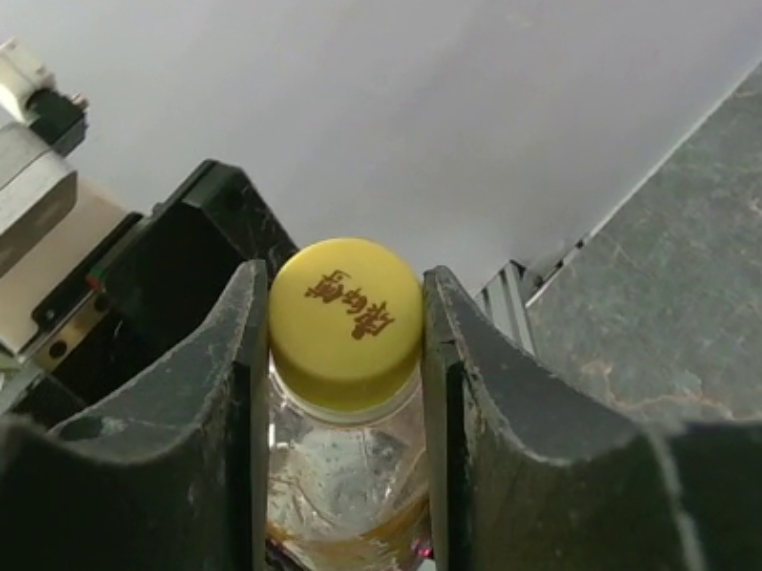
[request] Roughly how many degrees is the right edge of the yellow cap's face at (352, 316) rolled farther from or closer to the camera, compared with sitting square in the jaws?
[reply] 0°
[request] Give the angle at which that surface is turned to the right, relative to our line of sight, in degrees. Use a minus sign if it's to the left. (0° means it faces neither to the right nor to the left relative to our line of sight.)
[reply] 0
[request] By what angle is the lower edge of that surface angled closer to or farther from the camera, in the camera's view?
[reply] closer by 24°
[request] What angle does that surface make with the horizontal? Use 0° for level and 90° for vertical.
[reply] 62°
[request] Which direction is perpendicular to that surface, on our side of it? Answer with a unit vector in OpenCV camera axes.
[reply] [0.03, -0.45, -0.89]
